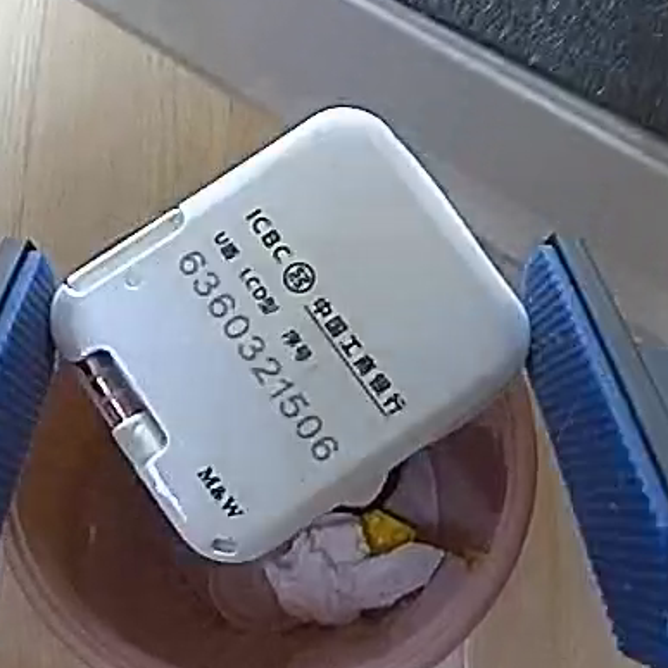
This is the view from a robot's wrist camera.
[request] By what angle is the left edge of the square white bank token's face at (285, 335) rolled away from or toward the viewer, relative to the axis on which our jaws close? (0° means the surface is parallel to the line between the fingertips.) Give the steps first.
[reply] Normal (right, down, forward): (0.06, -0.08, -0.99)
Line between the fingertips: (1.00, -0.01, 0.05)
Result: toward by 1 degree
